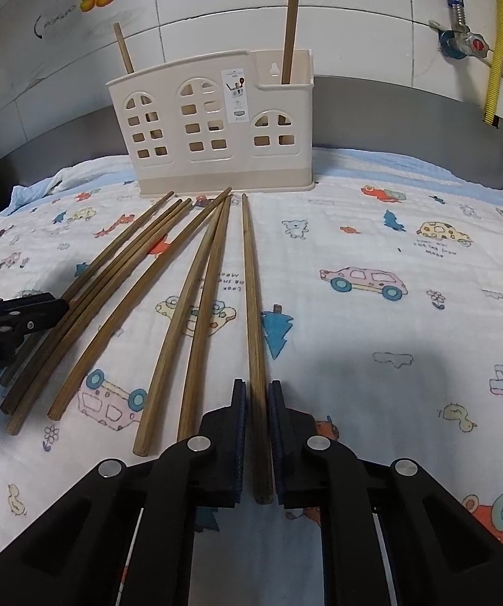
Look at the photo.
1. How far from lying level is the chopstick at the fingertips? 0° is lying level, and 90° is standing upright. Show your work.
Ends: lower (264,504); upper (246,194)
Axis, upper to lower (right, down, forward): [0.04, 0.73, -0.68]
Up: [-0.09, -0.67, -0.73]
Result: 0°
